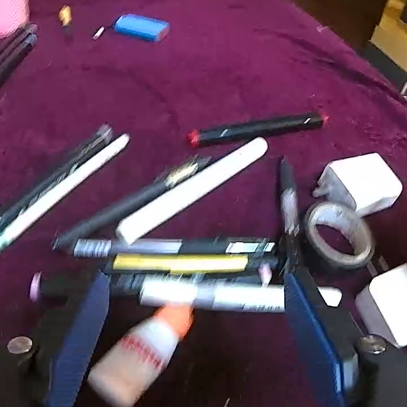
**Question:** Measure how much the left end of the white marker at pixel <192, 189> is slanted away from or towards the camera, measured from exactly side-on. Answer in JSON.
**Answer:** {"direction": "towards", "degrees": 30}

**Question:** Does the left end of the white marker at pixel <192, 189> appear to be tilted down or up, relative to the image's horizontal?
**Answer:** Down

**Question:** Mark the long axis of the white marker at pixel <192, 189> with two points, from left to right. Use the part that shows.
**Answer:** <118, 237> and <266, 141>

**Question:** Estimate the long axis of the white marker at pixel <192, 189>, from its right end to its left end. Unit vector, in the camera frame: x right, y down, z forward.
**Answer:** [-0.73, 0.50, -0.47]

